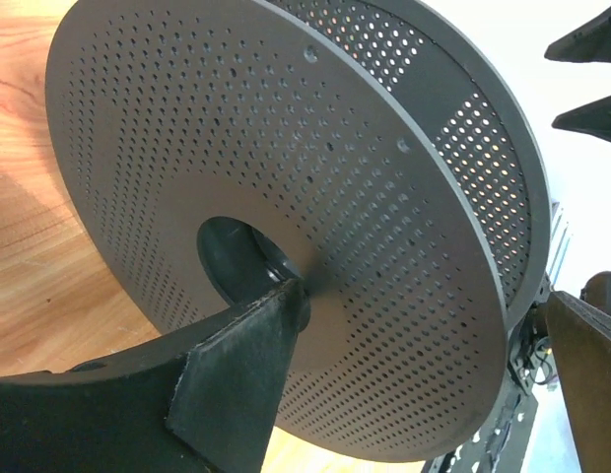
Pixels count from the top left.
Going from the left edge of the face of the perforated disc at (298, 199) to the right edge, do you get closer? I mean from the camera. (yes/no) Yes
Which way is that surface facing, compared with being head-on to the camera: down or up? Down
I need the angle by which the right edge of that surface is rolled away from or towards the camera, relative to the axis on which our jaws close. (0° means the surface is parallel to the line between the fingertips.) 23° towards
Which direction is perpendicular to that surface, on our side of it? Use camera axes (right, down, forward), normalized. [-0.61, 0.45, -0.65]
